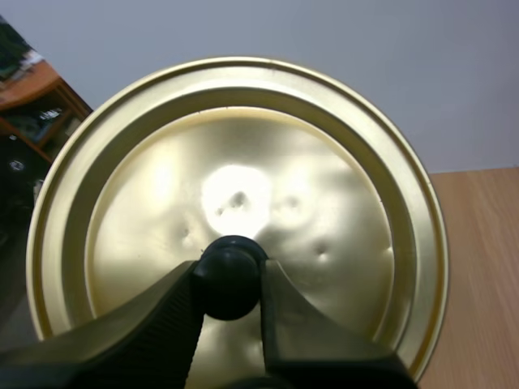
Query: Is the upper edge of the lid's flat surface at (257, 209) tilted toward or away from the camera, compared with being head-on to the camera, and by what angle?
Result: 4 deg away.
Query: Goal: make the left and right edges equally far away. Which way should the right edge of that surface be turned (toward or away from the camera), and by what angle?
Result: Turn it 3 deg away from the camera.
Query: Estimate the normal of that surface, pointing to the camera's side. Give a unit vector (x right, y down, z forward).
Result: (-0.04, -0.11, -0.99)
